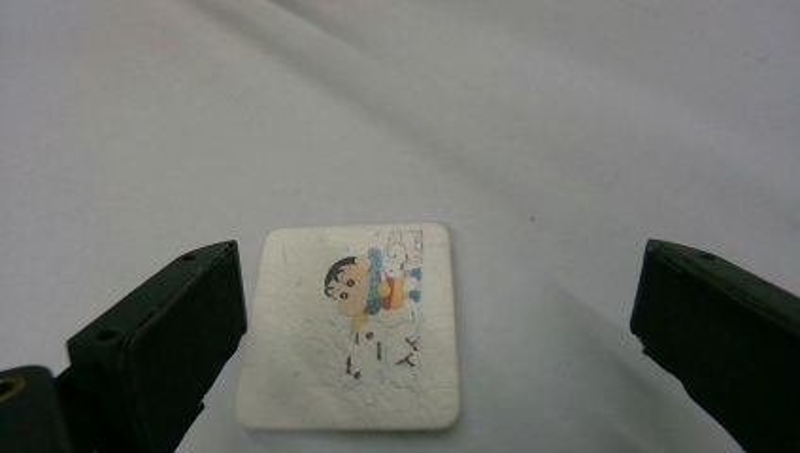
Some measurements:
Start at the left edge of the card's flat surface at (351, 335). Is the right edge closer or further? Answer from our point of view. closer
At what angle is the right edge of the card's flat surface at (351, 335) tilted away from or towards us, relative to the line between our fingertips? 6° towards
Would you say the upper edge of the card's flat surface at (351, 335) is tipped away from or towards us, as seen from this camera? away
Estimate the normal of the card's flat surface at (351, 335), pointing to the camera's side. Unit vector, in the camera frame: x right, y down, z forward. x=-0.10, y=-0.46, z=-0.88
